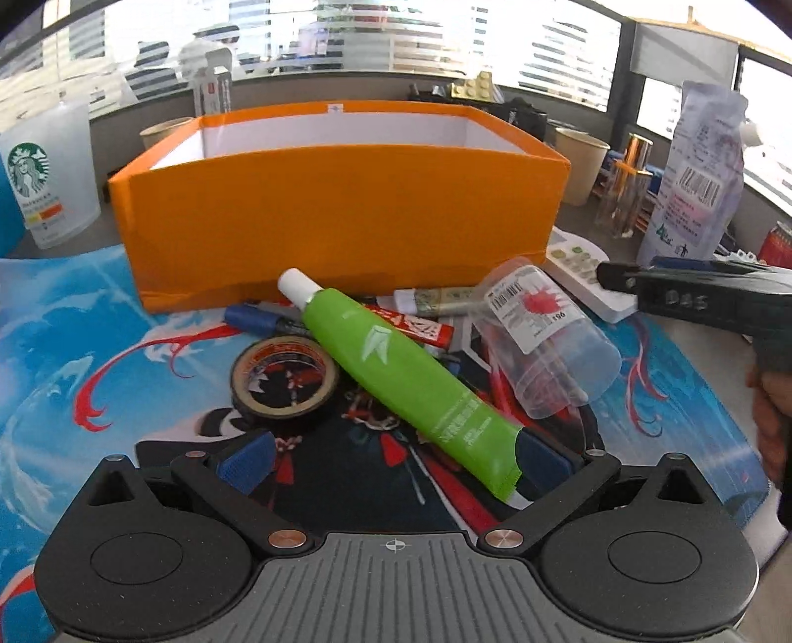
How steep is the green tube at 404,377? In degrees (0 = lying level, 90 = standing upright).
7 degrees
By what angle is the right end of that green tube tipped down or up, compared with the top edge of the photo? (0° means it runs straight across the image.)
40 degrees down
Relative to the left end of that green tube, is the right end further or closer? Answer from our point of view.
Closer
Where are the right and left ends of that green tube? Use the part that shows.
528,478 and 282,273
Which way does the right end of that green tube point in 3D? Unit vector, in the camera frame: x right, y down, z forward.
x=0.73, y=0.57, z=-0.39
